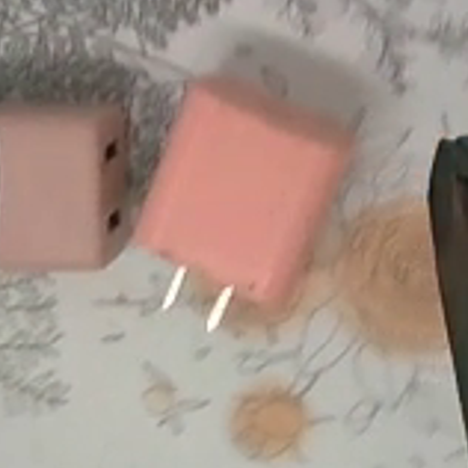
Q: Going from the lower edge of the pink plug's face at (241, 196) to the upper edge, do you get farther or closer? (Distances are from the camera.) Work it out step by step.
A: Normal (right, down, forward): (-0.21, 0.24, -0.95)
Result: closer
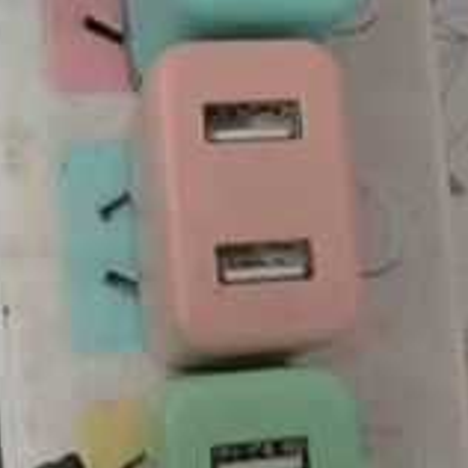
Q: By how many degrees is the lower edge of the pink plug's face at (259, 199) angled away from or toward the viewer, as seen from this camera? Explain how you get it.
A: Normal (right, down, forward): (0.14, -0.13, -0.98)
Result: 9 degrees toward
